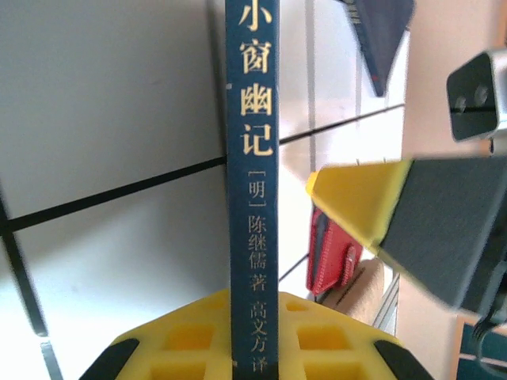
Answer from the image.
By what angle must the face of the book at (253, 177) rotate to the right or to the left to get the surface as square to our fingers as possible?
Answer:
Turn it to the left by 3°
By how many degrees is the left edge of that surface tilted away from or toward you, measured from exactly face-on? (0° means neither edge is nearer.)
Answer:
Toward me by 3°
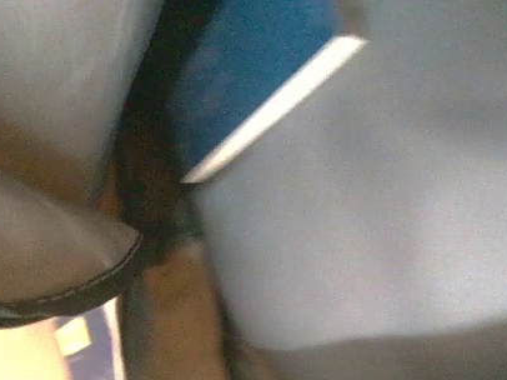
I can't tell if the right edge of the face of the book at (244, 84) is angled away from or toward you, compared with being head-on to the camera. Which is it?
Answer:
Toward me
